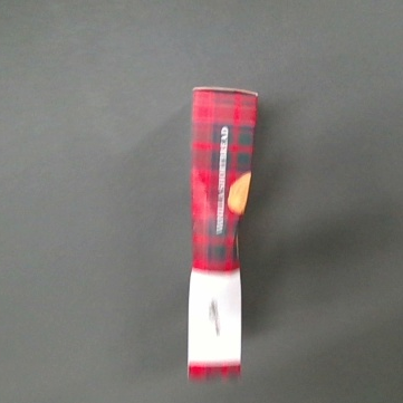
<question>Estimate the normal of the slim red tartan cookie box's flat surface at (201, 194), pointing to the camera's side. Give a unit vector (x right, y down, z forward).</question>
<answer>[0.02, 0.18, -0.98]</answer>
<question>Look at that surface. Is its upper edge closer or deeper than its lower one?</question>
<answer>closer</answer>
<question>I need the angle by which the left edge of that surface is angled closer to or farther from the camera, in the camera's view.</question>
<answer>closer by 1 degree</answer>
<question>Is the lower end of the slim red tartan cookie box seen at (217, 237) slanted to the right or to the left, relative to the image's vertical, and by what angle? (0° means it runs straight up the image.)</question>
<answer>left by 2 degrees</answer>
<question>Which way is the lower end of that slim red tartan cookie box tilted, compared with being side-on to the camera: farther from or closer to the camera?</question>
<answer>farther</answer>
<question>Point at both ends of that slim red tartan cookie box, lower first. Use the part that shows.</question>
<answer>(212, 379) and (223, 88)</answer>
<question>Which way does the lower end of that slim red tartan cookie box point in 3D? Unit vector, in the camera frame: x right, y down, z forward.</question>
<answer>[-0.04, 0.98, 0.18]</answer>
